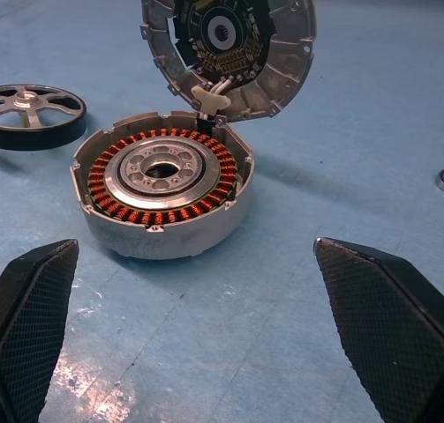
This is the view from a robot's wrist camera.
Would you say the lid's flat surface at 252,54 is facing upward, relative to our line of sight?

no

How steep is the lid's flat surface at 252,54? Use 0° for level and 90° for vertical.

90 degrees

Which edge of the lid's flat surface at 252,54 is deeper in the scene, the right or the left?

the left edge

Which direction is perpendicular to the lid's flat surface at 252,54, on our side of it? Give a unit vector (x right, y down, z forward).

[-0.52, 0.60, -0.61]

